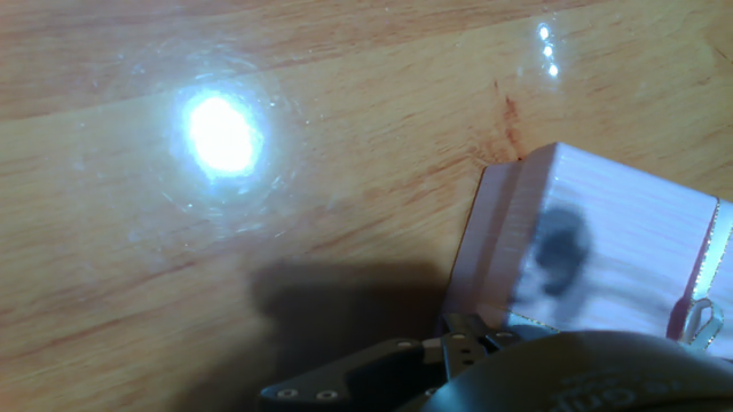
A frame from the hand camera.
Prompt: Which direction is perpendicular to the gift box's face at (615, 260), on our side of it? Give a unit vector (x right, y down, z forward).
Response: [0.19, 0.01, -0.98]

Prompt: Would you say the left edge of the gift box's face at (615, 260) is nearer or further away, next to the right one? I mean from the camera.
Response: Nearer

